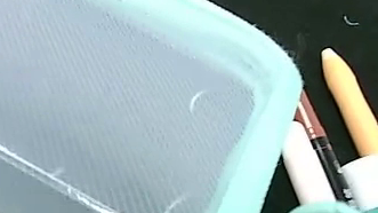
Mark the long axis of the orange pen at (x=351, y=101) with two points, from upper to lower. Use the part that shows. (x=327, y=48) and (x=374, y=155)
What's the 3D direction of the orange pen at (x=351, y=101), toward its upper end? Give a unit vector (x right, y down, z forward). [-0.26, -0.82, 0.50]
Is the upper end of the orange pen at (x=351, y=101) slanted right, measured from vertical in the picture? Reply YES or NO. NO
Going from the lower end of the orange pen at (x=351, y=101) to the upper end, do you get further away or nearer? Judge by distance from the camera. Further away.
